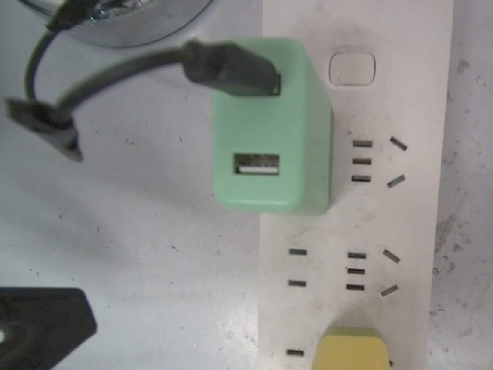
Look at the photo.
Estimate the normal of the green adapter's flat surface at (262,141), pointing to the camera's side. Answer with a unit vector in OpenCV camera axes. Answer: x=-0.39, y=-0.13, z=-0.91
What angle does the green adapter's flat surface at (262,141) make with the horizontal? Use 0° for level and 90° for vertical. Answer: 2°.
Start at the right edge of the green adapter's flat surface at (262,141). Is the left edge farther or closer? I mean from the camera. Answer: Farther.
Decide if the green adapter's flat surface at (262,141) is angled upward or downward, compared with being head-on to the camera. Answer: Upward.
